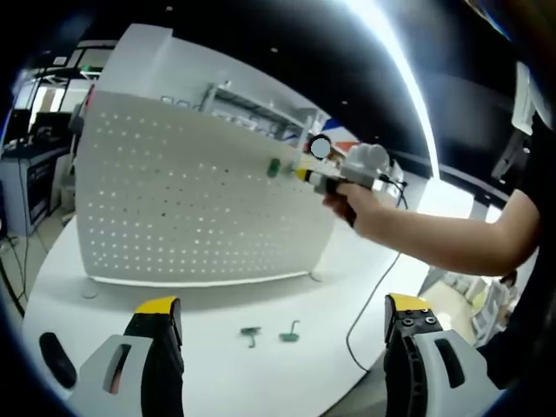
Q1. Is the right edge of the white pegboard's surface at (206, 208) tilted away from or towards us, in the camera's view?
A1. Away from us.

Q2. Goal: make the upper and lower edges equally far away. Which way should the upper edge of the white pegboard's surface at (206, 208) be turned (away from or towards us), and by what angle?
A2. Turn it away from us by 22°.

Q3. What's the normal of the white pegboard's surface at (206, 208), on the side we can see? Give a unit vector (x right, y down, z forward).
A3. [0.55, 0.37, -0.75]

